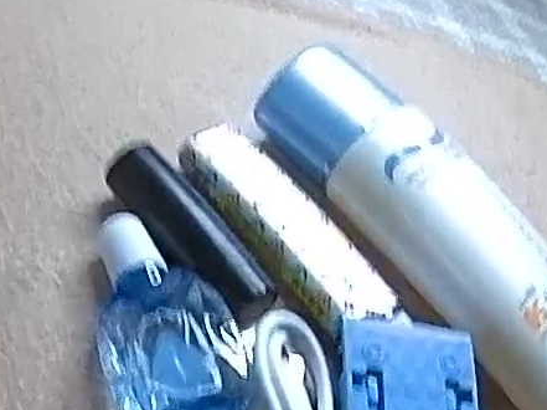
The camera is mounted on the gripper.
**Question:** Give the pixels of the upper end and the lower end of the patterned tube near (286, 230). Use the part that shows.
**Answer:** (191, 133) and (373, 334)

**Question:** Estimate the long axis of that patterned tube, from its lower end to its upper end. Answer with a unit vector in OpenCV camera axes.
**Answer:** [-0.65, -0.67, 0.37]

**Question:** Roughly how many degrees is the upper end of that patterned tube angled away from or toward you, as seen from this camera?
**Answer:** Away by 21°

